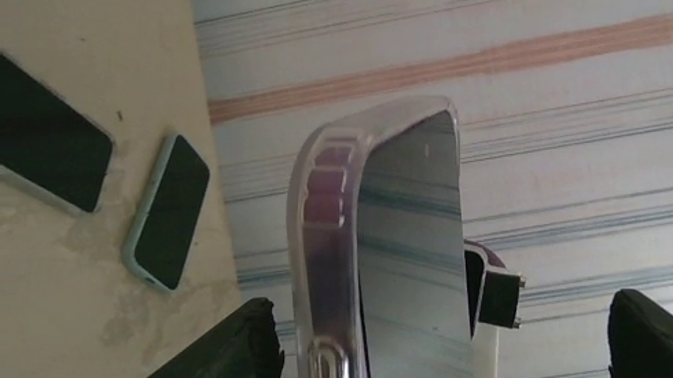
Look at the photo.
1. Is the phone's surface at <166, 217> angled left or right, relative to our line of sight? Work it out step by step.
Normal (right, down, forward): (0.94, -0.14, -0.31)
Result: Right
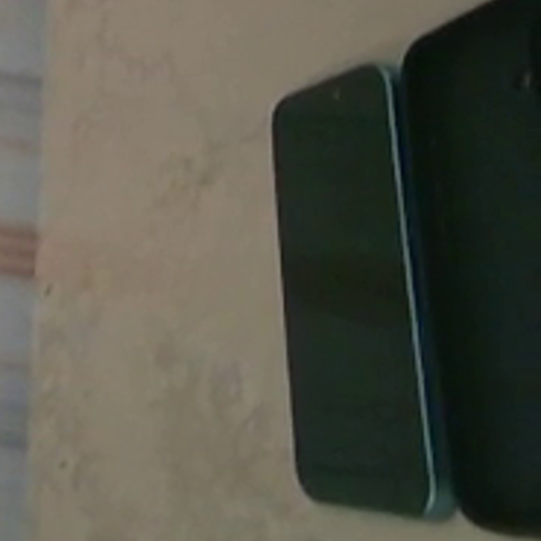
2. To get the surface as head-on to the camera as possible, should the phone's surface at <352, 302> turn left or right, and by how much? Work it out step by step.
Normal (right, down, forward): (-0.86, -0.08, -0.50)
Result: Turn it 57° right
